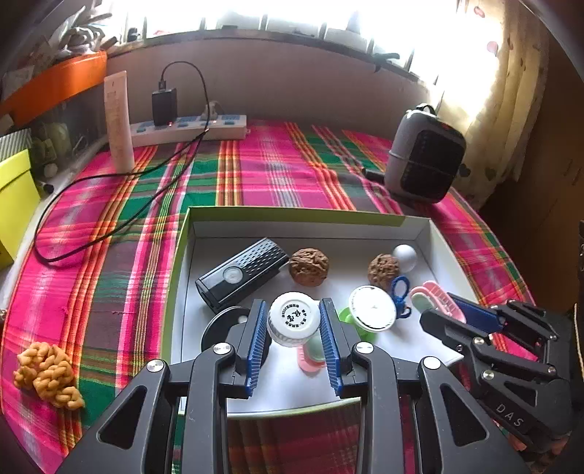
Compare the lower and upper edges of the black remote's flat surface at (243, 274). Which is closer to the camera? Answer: the lower edge
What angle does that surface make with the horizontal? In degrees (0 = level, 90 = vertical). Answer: 5 degrees
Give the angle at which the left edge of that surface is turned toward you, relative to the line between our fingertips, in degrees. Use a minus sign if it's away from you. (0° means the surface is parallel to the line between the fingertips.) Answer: 12
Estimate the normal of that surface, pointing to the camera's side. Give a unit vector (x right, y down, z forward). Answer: x=0.22, y=-0.63, z=-0.74
